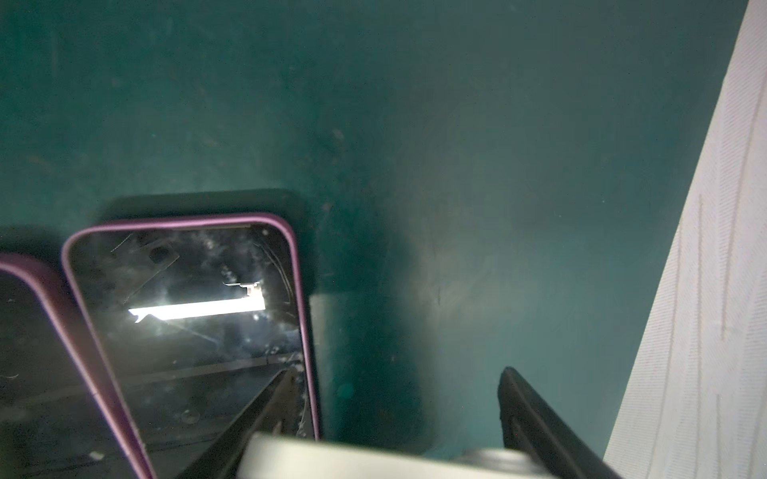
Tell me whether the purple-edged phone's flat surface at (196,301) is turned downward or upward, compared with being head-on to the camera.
downward

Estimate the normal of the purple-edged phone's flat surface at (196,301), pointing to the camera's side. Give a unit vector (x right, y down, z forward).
x=0.17, y=0.37, z=-0.91

